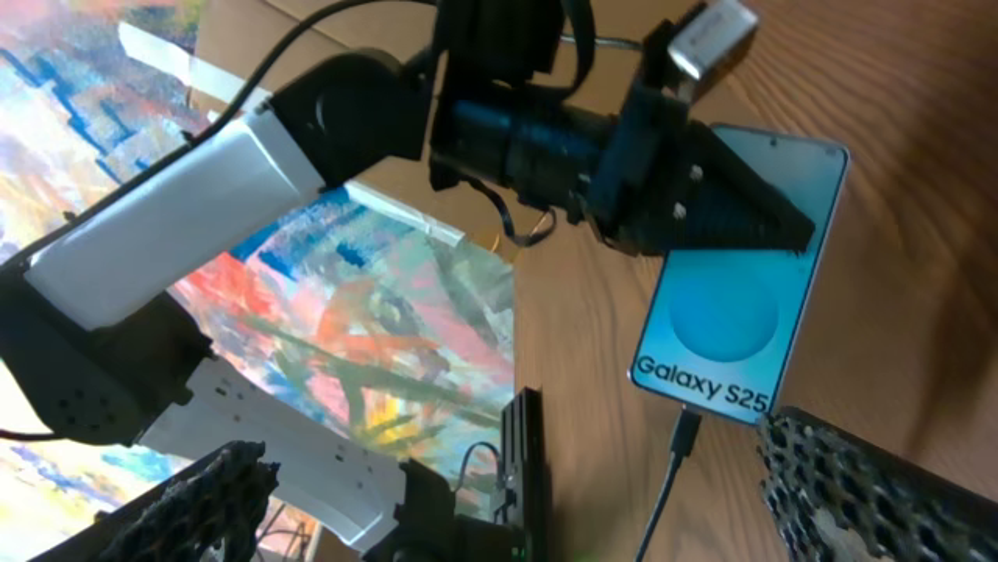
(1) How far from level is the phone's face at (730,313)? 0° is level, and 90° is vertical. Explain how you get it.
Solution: Normal (right, down, forward): x=-0.39, y=-0.14, z=-0.91
Up: x=-0.87, y=-0.39, z=-0.30
Result: 48°
